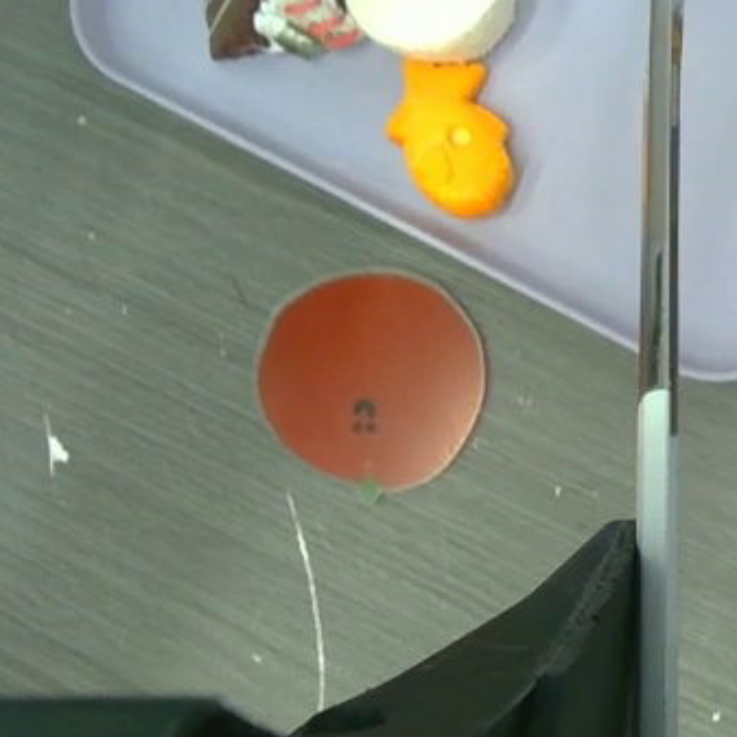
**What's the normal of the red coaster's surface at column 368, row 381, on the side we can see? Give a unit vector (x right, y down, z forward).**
[-0.48, -0.11, -0.87]

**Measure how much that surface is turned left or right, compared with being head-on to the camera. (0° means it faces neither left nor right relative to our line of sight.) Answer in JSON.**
{"direction": "left", "degrees": 29}

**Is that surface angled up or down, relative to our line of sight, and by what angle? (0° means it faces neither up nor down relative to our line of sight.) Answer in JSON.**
{"direction": "up", "degrees": 7}

